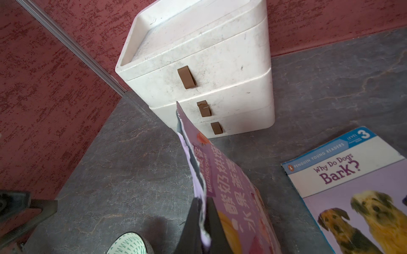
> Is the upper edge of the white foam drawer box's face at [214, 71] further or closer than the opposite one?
closer
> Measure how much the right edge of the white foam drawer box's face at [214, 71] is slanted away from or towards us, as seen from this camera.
1 degree towards us
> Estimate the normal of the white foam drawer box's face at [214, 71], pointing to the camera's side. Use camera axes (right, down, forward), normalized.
x=-0.07, y=0.81, z=-0.58
